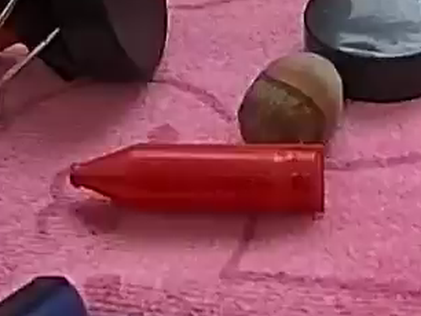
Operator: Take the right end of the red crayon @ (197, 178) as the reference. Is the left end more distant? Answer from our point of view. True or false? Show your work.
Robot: Ends: left (70, 176); right (324, 178)
Axis, right to left (right, down, forward): x=-0.99, y=0.00, z=0.14
Result: true
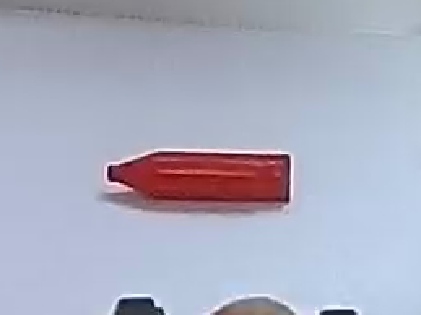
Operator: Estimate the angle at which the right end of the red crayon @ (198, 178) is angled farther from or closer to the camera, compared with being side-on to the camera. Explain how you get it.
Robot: Ends: right (290, 179); left (106, 176)
Axis, left to right (right, down, forward): x=1.00, y=0.01, z=-0.07
Result: 5° closer
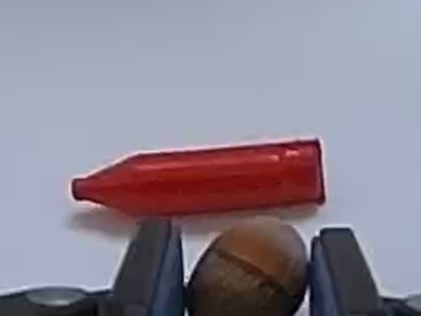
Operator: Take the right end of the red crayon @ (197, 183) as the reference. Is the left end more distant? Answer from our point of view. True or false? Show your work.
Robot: Ends: left (71, 193); right (323, 171)
Axis, right to left (right, down, forward): x=-0.99, y=0.09, z=0.14
Result: true
